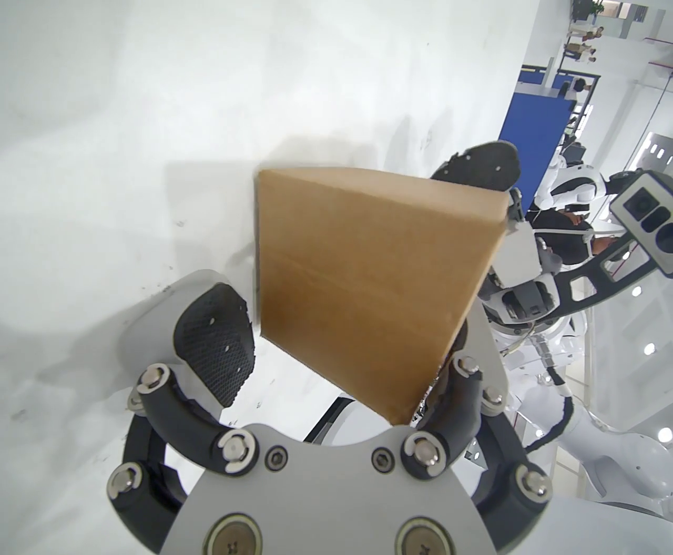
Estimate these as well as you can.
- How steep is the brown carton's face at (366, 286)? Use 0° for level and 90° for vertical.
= 85 degrees.
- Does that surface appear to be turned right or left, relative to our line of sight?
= Left.
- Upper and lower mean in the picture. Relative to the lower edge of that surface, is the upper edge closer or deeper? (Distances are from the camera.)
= Closer.
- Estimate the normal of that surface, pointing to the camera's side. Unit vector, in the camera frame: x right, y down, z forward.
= x=-0.49, y=0.30, z=-0.82
